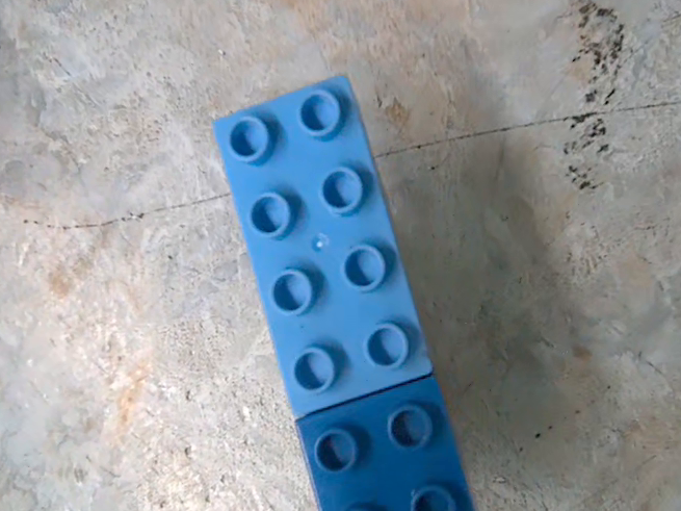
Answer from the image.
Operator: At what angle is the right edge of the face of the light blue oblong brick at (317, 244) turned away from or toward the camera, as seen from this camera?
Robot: Toward the camera by 6°.
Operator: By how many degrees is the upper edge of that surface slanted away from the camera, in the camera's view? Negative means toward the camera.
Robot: 6
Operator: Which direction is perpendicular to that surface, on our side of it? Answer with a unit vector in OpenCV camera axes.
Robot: (-0.08, -0.09, -0.99)
